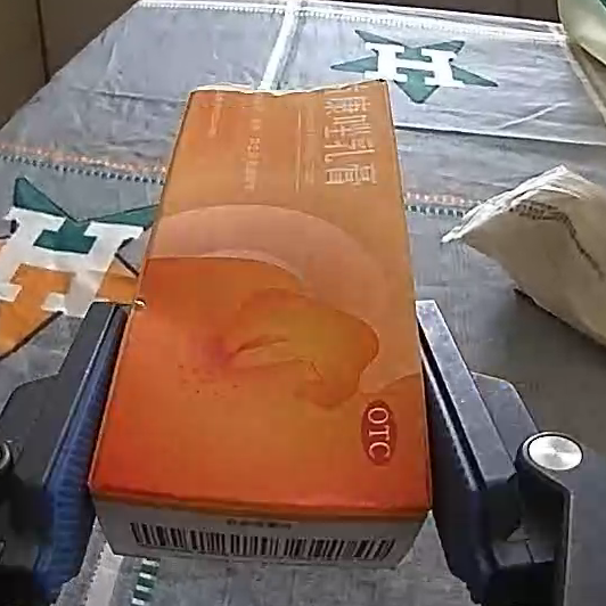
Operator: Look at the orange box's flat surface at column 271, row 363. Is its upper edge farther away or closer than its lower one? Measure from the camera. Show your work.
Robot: Normal (right, down, forward): (0.02, -0.64, -0.76)
Result: Farther away.
